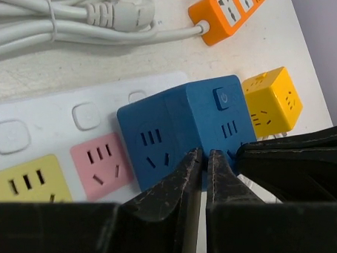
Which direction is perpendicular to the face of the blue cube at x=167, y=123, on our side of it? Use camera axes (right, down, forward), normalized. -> x=-0.63, y=0.25, z=-0.74
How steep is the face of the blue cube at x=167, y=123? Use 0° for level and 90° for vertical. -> 86 degrees
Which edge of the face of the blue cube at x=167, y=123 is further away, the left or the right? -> The left edge
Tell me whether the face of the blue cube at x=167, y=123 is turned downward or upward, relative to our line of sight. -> Downward
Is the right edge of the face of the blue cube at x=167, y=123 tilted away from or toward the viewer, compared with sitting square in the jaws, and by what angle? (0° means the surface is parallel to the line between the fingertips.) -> 30 degrees toward the viewer
